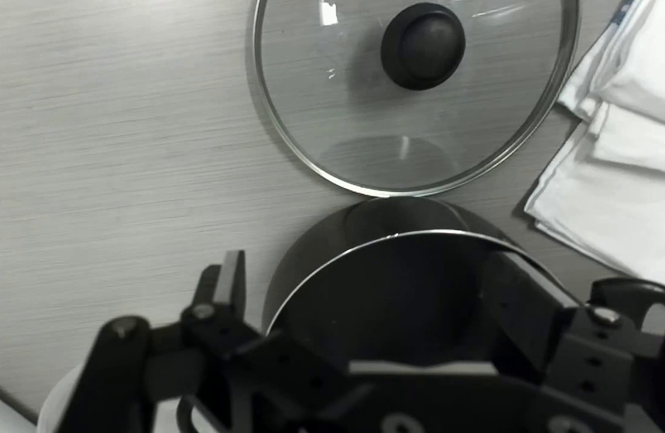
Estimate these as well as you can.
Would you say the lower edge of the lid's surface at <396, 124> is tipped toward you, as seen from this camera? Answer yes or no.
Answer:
No
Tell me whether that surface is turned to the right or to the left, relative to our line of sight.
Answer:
Right
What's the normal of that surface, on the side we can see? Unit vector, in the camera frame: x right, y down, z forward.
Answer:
[0.09, 0.38, -0.92]
